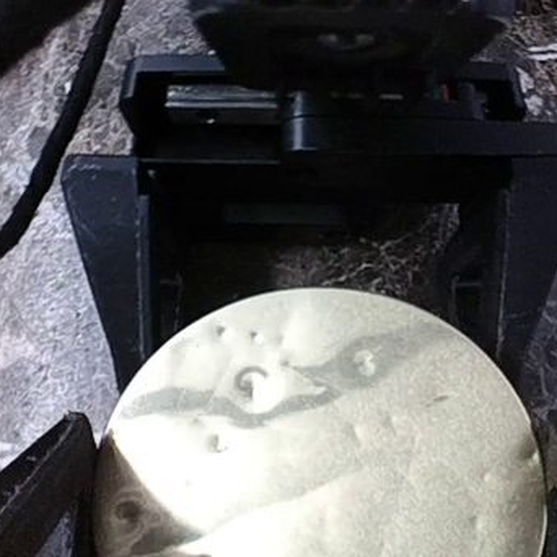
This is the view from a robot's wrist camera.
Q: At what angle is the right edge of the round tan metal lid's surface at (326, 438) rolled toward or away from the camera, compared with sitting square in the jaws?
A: 1° away
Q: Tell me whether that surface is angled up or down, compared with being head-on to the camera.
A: up
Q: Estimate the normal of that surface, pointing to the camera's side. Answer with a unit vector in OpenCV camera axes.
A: x=-0.04, y=-0.44, z=-0.90
